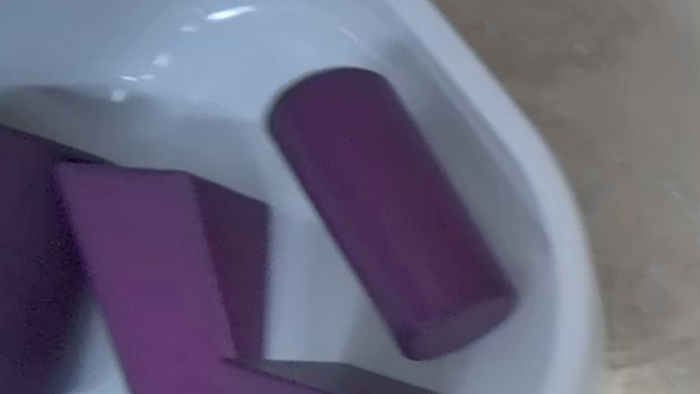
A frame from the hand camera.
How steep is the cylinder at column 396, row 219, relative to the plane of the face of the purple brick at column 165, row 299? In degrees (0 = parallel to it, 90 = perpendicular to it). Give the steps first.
Ends: lower column 468, row 344; upper column 313, row 74
Axis, upper to lower (right, down, forward): [0.38, 0.80, -0.46]
Other normal: [-0.48, 0.11, -0.87]
Result: 18°
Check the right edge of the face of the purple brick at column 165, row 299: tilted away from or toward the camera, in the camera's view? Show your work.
Normal (right, down, forward): [-0.48, 0.11, -0.87]
Result: toward
